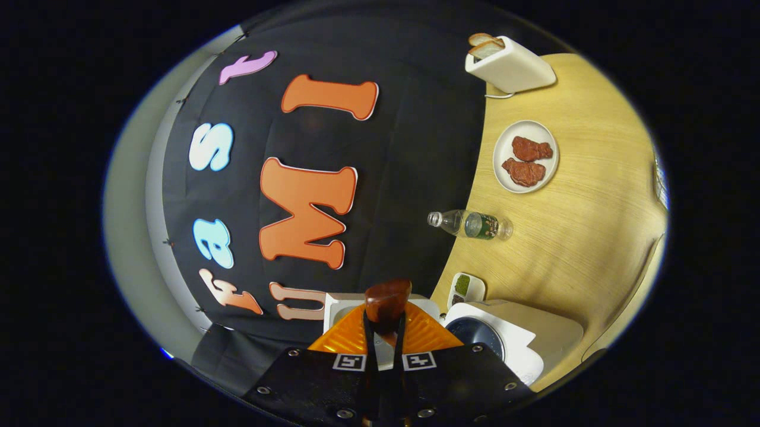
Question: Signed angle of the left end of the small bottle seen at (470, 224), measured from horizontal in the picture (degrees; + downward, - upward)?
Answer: -9

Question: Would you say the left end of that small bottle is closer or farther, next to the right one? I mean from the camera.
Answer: Closer

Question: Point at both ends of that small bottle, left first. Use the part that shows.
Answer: (427, 218) and (512, 231)

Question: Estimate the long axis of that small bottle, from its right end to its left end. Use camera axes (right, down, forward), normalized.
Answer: (-0.98, -0.16, -0.12)

